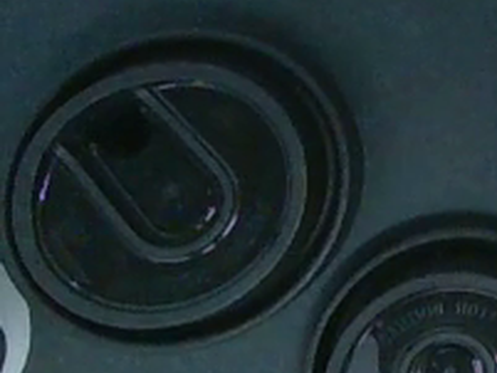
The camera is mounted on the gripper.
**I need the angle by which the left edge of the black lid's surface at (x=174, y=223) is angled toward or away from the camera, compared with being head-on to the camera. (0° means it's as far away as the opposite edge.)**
away by 16°

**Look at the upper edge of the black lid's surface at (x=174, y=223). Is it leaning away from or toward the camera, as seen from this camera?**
toward

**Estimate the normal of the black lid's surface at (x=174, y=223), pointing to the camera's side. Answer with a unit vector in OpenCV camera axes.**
(-0.22, 0.11, -0.97)

